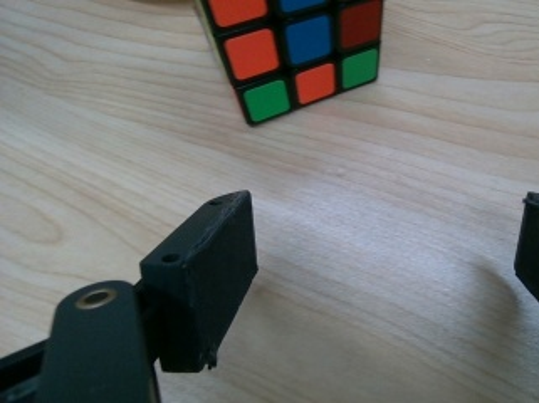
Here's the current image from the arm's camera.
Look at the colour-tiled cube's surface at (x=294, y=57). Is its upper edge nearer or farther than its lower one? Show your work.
Normal (right, down, forward): (0.33, 0.76, -0.55)
Result: nearer
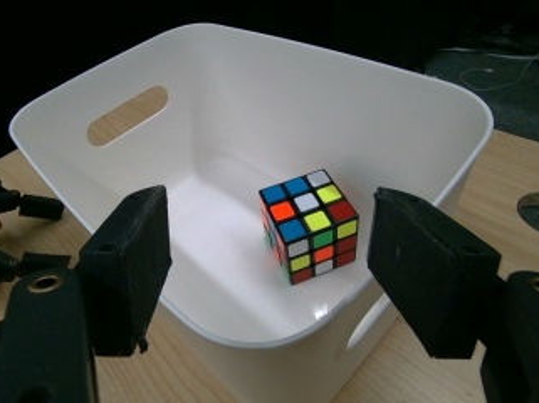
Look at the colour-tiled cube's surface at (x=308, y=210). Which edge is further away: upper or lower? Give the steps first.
Normal (right, down, forward): (-0.11, -0.65, -0.75)
Result: upper
